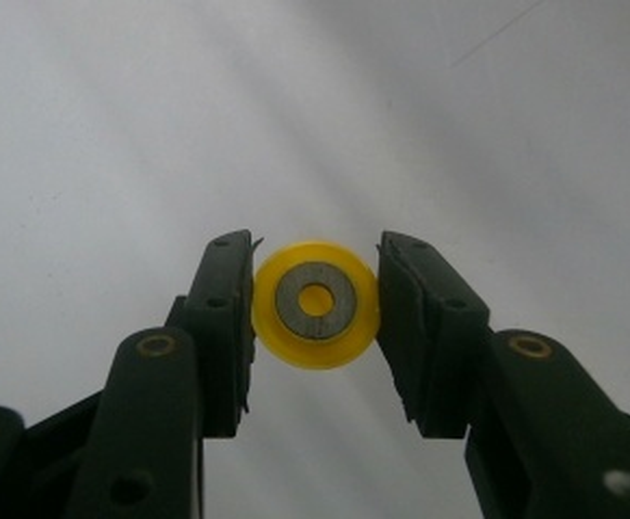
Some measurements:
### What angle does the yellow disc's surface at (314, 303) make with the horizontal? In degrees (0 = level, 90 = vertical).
5 degrees

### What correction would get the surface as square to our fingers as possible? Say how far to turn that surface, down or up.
Turn it 22 degrees down

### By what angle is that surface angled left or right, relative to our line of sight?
4 degrees right

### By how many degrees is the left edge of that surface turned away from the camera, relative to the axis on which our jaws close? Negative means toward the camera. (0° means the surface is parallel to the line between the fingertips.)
1

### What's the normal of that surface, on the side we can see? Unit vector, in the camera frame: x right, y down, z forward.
(0.07, -0.08, -0.99)

